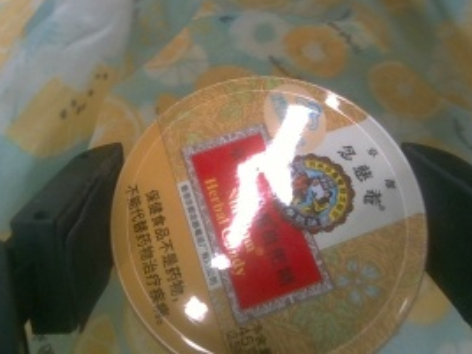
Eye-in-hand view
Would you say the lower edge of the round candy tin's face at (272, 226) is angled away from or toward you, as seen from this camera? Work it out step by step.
Normal (right, down, forward): [0.00, -0.32, -0.95]
Result: Toward
